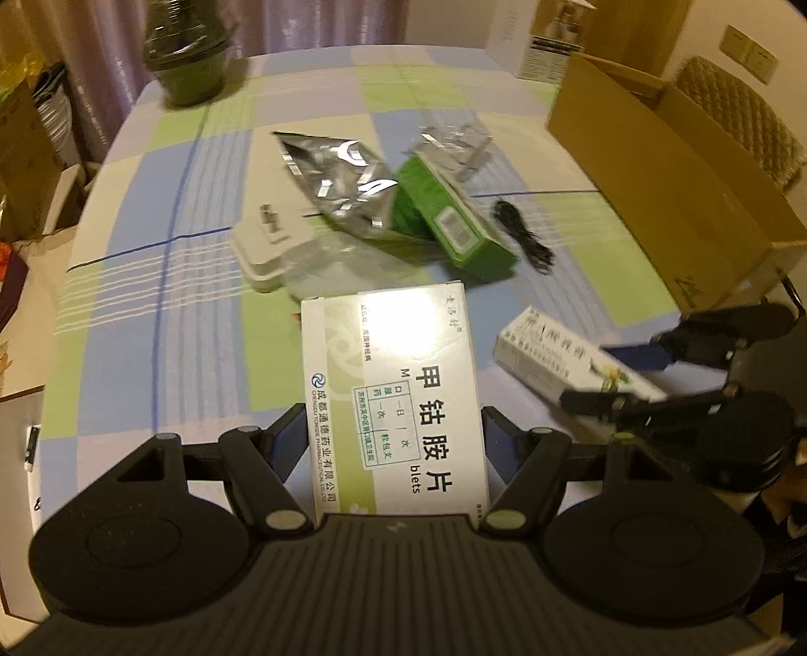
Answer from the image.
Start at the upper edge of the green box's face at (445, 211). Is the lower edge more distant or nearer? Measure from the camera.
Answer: nearer
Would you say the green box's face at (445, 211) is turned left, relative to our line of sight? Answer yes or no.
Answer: yes
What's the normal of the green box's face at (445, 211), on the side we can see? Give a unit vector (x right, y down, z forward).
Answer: x=-0.61, y=-0.12, z=-0.78
